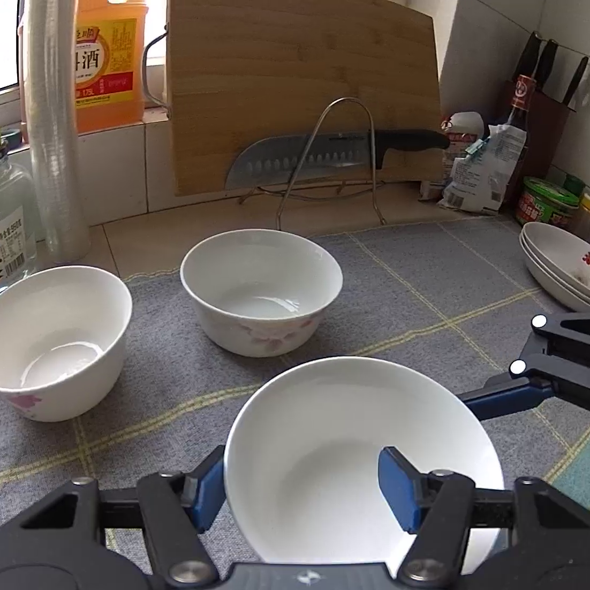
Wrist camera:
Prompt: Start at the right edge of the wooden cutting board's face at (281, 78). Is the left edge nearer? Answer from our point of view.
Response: Yep.

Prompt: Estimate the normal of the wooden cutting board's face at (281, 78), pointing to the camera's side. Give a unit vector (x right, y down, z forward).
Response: x=0.51, y=0.21, z=-0.84

